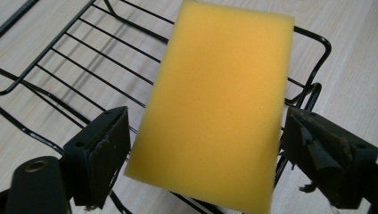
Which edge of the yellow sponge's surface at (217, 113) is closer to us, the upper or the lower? the lower edge
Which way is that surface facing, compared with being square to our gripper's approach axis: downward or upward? upward
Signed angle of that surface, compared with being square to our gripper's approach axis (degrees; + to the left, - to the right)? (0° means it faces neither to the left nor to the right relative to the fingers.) 6
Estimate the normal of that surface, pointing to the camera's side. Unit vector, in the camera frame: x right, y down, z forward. (-0.08, -0.25, -0.97)
